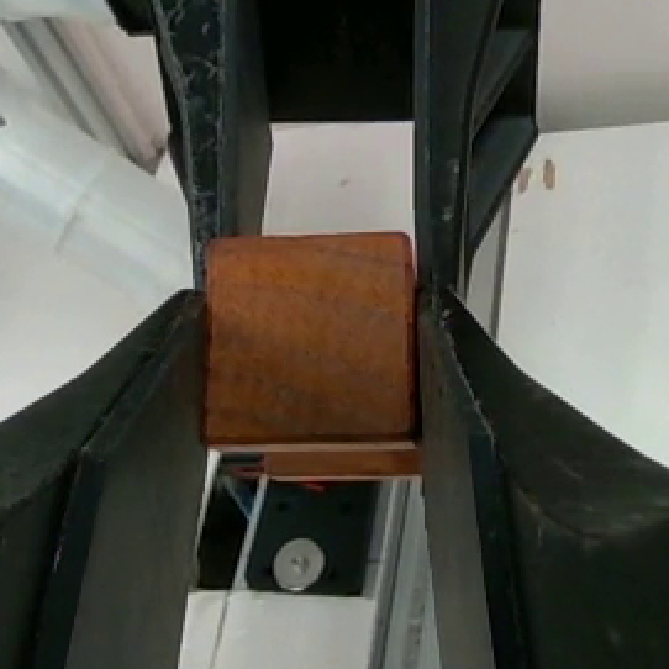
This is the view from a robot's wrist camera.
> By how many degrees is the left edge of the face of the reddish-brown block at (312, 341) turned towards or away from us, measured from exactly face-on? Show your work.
Normal (right, down, forward): [-0.11, -0.17, -0.98]
Result: Away by 8°.
